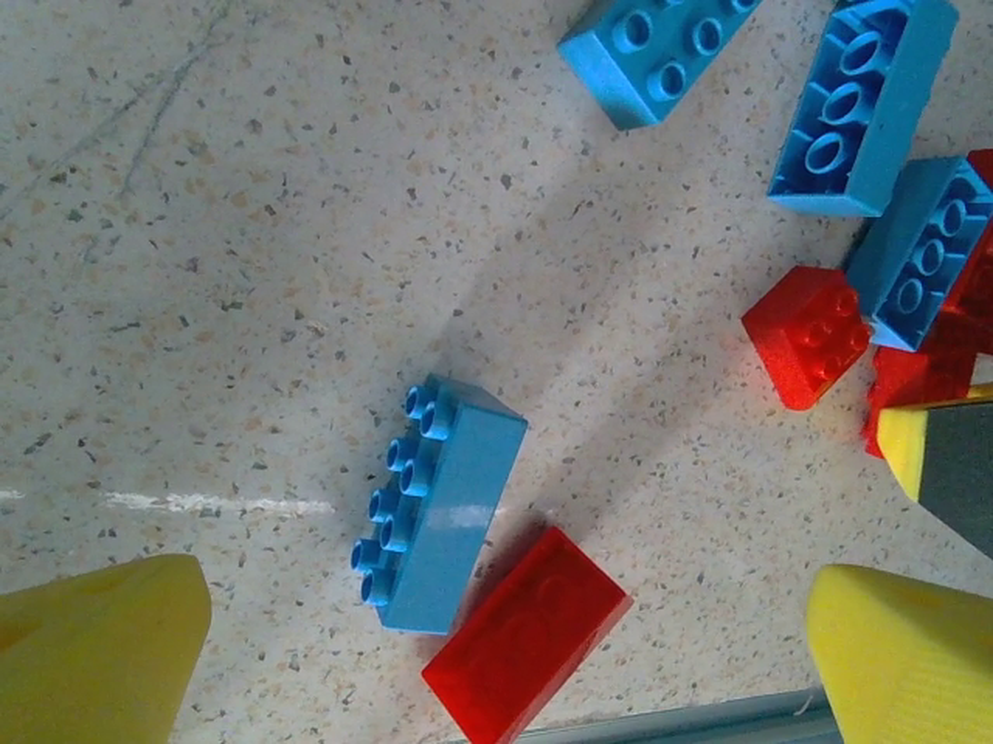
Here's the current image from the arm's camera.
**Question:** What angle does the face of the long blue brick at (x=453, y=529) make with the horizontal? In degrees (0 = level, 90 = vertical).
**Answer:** 3°

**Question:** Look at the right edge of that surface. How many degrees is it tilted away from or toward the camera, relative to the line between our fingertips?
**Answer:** 21° away

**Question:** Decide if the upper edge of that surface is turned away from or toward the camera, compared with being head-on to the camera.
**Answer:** toward

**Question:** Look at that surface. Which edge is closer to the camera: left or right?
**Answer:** left

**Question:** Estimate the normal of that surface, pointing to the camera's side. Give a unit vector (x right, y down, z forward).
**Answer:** (0.35, 0.23, -0.91)

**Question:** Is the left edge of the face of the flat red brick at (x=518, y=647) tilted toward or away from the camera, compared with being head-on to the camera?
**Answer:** away

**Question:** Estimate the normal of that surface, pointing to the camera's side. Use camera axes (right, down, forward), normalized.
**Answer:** (-0.38, -0.48, -0.79)

